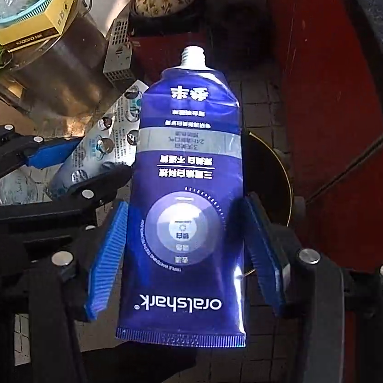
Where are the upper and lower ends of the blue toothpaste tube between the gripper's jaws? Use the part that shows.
<194, 46> and <176, 347>
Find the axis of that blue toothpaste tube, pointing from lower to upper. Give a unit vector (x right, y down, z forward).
(0.05, -0.96, 0.26)
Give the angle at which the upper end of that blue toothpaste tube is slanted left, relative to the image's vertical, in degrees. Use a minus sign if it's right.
-4
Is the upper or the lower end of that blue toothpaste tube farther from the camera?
Upper.
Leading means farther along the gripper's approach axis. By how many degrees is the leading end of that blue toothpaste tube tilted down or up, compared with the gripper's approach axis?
49° up.
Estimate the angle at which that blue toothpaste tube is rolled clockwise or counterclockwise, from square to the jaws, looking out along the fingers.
4° clockwise.
